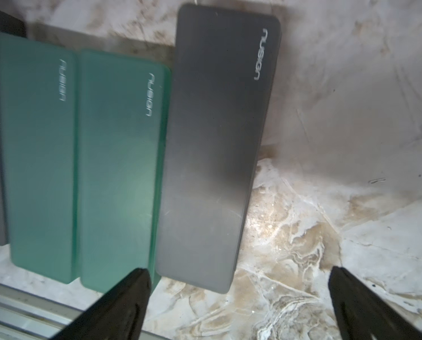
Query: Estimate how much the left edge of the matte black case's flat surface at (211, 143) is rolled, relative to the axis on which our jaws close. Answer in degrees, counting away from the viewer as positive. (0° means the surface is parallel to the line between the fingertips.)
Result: 7
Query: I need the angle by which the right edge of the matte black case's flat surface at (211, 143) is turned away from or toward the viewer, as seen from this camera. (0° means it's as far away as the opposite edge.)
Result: 16 degrees toward
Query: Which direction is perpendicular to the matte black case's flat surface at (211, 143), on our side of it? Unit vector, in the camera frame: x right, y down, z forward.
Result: (-0.27, 0.22, -0.94)
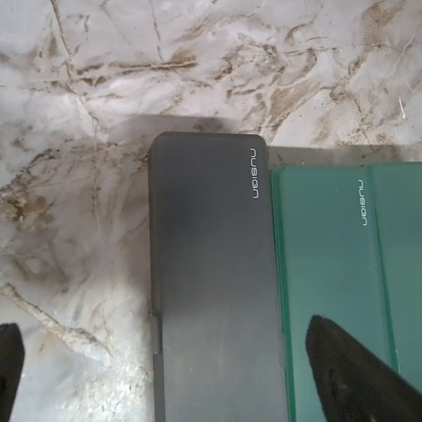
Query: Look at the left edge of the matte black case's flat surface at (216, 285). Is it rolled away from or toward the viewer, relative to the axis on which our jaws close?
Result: toward
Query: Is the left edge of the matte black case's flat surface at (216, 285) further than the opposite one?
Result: no
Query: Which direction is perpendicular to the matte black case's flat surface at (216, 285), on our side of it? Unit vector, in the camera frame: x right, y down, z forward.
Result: (0.39, -0.03, -0.92)
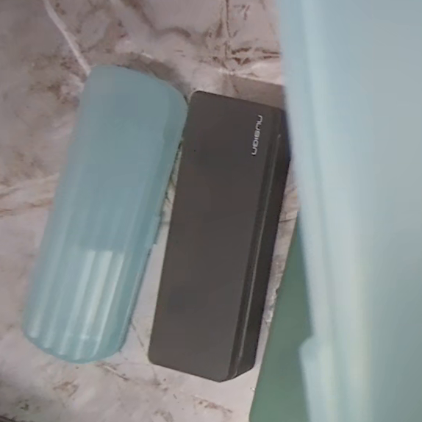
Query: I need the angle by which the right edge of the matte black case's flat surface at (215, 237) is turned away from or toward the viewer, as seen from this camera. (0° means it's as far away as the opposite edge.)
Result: 43 degrees toward
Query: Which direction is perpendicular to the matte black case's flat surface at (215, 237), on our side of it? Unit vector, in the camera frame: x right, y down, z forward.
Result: (-0.69, -0.04, -0.72)
